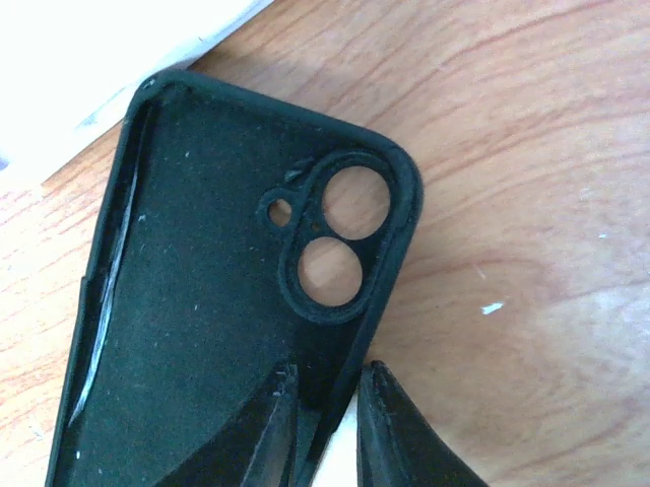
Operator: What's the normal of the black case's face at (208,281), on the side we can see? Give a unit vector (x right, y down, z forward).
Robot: x=-0.29, y=0.09, z=-0.95
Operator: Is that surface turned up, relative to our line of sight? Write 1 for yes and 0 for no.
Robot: 0
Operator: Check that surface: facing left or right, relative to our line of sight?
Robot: Left
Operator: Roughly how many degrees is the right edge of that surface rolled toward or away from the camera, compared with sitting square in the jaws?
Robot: 16 degrees toward the camera
